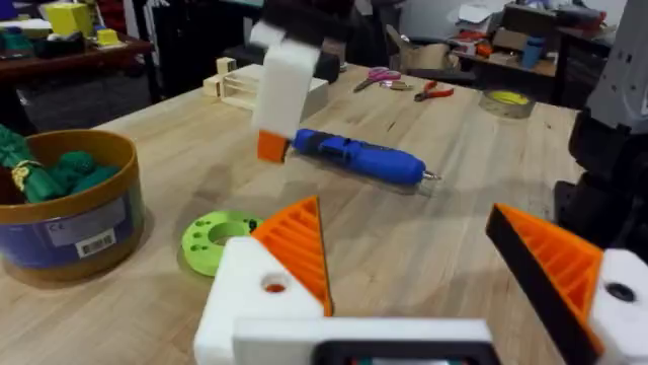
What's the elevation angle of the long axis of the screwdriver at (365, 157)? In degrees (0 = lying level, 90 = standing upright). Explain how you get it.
Ends: right (439, 179); left (293, 137)
Axis, left to right (right, down, forward): (0.87, 0.29, -0.40)
Up: (0.07, -0.84, -0.55)
Result: 2 deg
